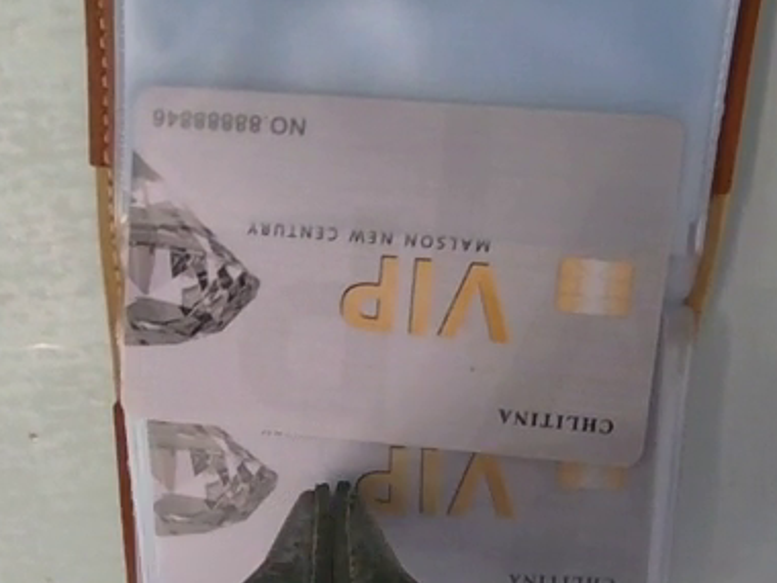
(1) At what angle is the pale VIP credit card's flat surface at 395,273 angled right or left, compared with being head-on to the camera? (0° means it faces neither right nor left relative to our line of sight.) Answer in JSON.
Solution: {"direction": "none", "degrees": 0}
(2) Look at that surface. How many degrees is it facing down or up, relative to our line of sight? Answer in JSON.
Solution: {"direction": "down", "degrees": 5}
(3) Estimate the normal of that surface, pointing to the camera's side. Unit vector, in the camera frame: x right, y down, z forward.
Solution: (-0.01, 0.11, -0.99)
